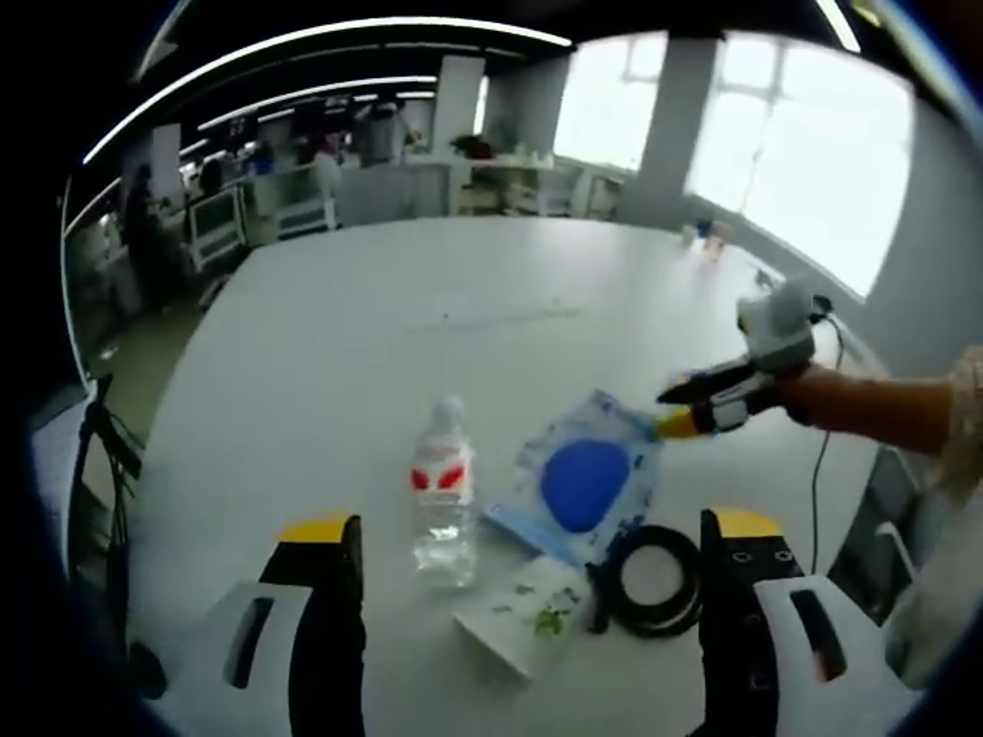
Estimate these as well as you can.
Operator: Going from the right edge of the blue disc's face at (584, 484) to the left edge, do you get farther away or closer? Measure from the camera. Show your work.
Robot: Normal (right, down, forward): (0.11, -0.73, -0.67)
Result: closer
